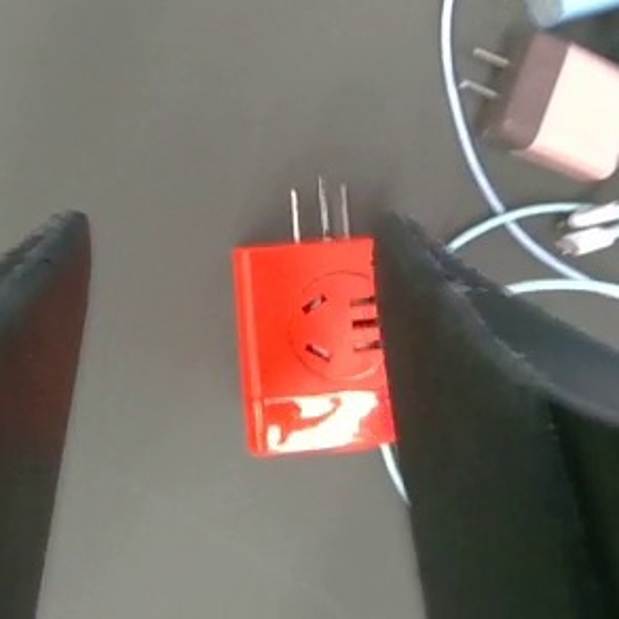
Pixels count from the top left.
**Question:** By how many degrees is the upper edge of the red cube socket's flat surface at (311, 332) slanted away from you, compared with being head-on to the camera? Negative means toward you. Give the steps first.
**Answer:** Normal (right, down, forward): [0.14, 0.08, -0.99]
Result: -6

